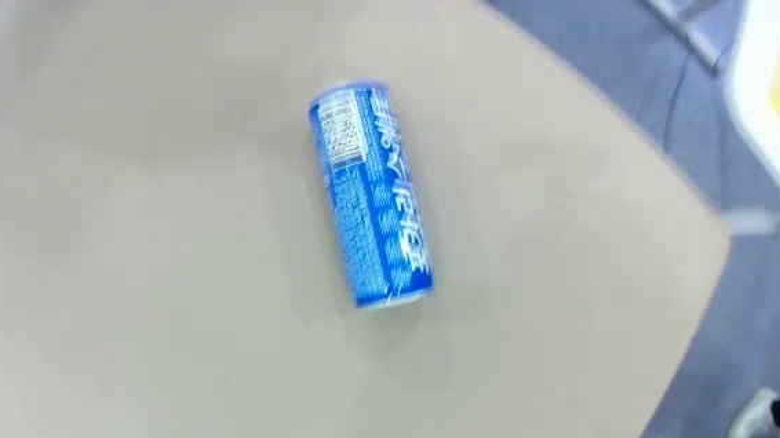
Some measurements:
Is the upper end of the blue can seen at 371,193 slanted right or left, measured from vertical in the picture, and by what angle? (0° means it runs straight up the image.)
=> 15° left.
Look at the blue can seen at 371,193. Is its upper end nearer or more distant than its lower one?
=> More distant.
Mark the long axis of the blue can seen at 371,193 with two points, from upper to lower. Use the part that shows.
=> 341,84 and 399,303
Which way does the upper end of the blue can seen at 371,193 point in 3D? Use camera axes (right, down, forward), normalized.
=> [-0.24, -0.96, 0.10]
